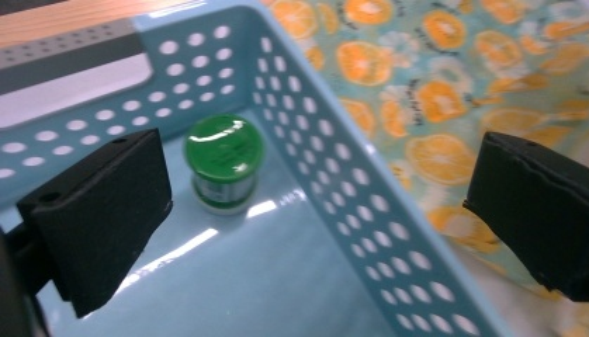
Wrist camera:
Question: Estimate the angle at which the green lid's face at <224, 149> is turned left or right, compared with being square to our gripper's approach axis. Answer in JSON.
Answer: {"direction": "right", "degrees": 14}

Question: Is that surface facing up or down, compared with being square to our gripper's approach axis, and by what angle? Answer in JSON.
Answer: {"direction": "up", "degrees": 39}

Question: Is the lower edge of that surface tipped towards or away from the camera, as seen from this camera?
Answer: Towards

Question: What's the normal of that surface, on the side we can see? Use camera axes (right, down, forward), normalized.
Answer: (0.18, -0.36, -0.92)

